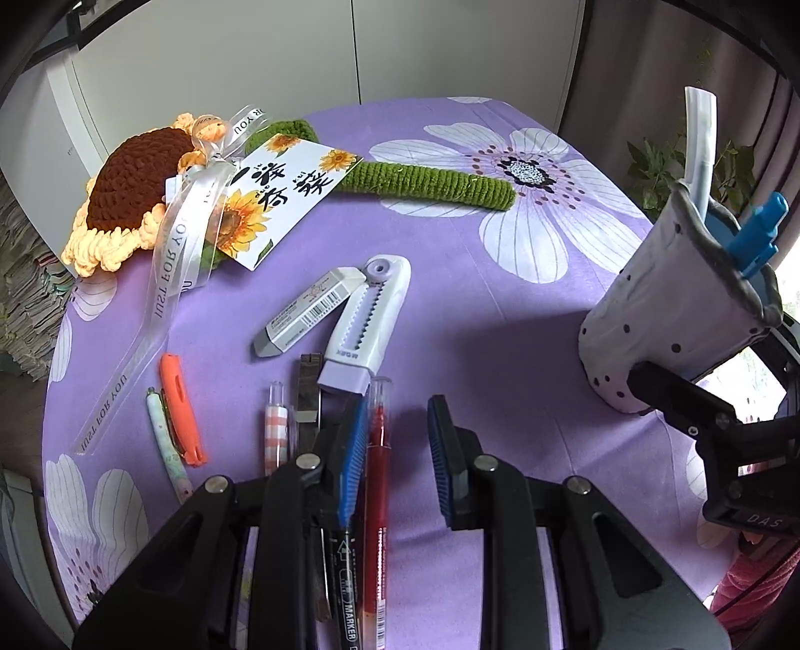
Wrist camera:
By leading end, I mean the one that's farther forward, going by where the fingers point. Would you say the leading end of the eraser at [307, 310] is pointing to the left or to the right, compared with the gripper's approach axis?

to the right

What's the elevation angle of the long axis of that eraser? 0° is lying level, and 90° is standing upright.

12 degrees

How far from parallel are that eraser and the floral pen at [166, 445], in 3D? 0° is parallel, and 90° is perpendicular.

90 degrees

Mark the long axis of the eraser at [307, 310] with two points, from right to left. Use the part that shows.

[359, 267] and [256, 355]

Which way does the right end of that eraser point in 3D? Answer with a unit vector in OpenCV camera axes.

[0.76, -0.64, 0.11]

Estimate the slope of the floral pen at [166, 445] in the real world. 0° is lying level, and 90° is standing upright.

0 degrees

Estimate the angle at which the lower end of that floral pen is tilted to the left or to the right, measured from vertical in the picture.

to the right by 19 degrees

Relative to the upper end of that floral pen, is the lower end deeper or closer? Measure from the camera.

closer

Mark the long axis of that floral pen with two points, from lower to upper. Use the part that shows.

[188, 500] and [149, 388]

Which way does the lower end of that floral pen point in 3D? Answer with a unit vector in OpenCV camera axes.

[0.62, 0.67, -0.40]

